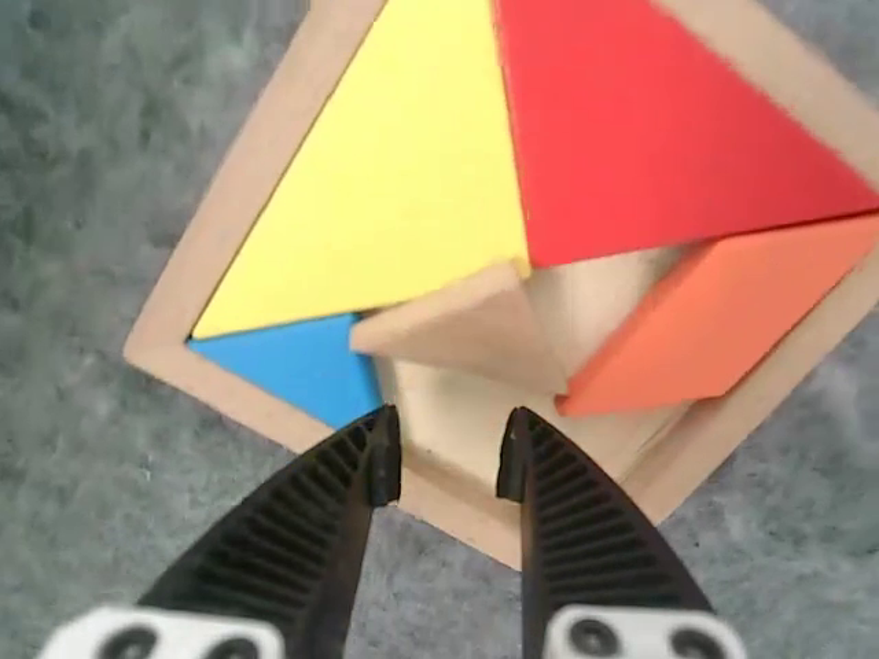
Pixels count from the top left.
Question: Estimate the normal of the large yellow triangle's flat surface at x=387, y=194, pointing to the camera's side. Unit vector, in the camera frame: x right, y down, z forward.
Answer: x=-0.02, y=0.33, z=-0.94

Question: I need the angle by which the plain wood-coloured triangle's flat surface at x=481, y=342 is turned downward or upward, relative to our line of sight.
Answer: 39° downward.

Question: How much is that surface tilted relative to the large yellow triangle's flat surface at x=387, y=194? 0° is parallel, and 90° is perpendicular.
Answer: 18°.

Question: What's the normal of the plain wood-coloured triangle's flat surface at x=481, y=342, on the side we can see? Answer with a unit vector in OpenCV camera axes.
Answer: x=-0.01, y=0.61, z=-0.80

